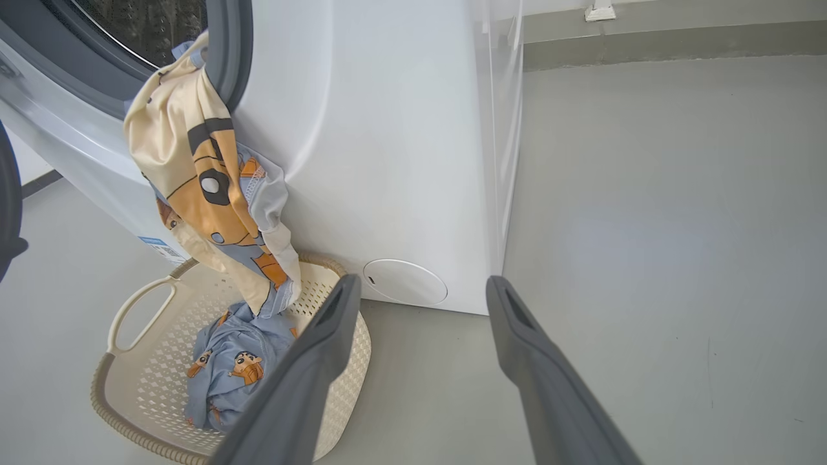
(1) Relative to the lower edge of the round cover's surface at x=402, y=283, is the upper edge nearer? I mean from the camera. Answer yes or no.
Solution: yes
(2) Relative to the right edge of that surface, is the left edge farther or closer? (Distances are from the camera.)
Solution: farther
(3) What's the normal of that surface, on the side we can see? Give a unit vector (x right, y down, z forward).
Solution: x=-0.24, y=0.77, z=-0.58
